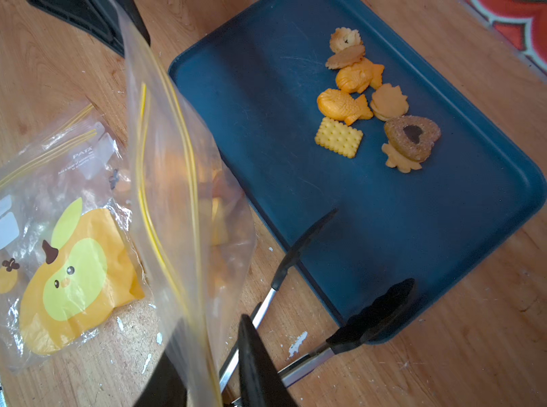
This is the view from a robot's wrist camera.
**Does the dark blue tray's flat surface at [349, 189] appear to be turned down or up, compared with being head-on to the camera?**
up

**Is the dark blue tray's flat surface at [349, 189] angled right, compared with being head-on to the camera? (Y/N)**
Y

